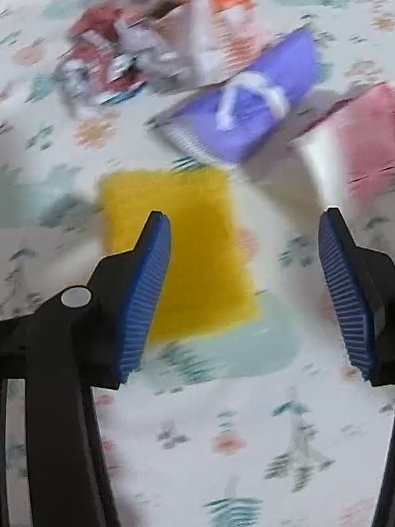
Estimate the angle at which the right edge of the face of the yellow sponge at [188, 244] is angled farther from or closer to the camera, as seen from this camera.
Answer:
farther by 3 degrees
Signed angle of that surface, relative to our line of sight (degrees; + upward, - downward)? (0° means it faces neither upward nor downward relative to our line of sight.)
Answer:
23
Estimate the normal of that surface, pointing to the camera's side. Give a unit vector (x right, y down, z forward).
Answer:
x=0.06, y=-0.35, z=-0.94
